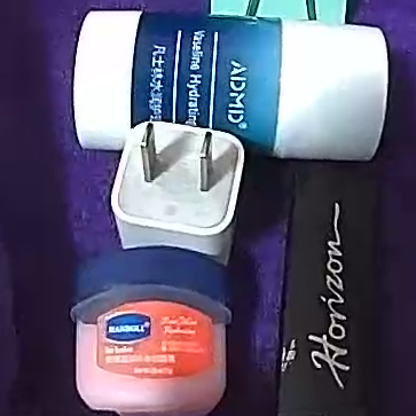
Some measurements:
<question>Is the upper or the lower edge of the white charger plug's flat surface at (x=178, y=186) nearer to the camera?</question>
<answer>the lower edge</answer>
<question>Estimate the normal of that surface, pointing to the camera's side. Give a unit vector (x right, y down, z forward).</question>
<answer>(0.02, -0.43, -0.90)</answer>
